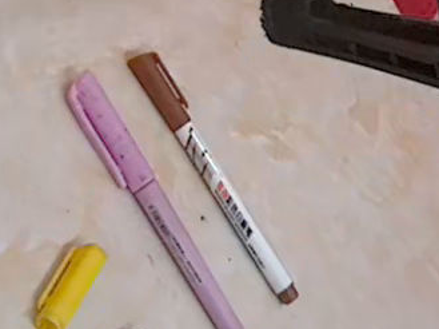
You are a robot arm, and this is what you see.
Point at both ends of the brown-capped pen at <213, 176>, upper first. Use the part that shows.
<137, 52> and <291, 303>

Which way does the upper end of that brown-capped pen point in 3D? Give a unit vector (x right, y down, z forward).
x=-0.55, y=-0.83, z=-0.03

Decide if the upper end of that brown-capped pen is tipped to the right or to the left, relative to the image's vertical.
To the left

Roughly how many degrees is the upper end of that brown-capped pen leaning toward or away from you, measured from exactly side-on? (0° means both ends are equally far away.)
Toward me by 2 degrees

